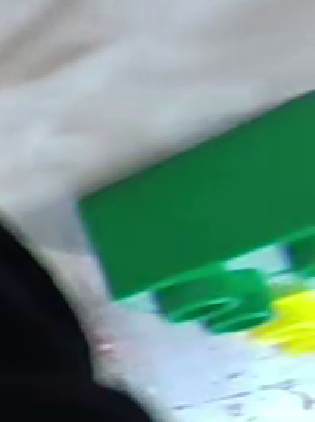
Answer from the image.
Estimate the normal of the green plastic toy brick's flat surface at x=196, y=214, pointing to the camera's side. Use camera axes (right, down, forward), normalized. x=-0.30, y=-0.13, z=-0.94
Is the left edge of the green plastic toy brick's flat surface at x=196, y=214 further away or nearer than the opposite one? Further away
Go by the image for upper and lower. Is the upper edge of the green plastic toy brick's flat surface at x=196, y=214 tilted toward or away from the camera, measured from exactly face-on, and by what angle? 7° away from the camera
